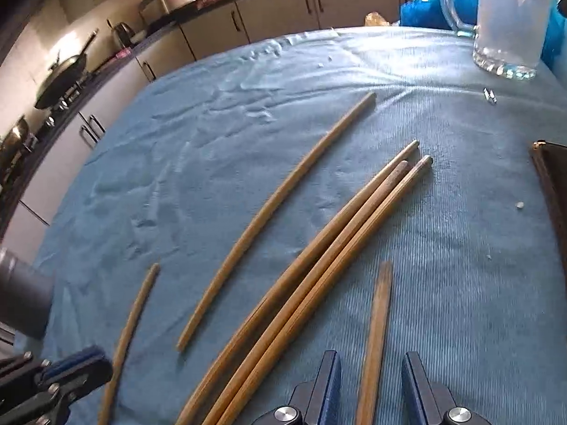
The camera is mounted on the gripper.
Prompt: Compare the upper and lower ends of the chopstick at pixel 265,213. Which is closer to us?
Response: lower

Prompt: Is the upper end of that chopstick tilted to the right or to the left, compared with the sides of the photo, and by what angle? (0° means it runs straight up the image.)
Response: right by 38 degrees

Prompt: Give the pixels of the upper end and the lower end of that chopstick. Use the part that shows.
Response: 374,93 and 177,350

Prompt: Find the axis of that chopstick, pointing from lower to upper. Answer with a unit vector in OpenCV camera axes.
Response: x=0.57, y=-0.75, z=0.34

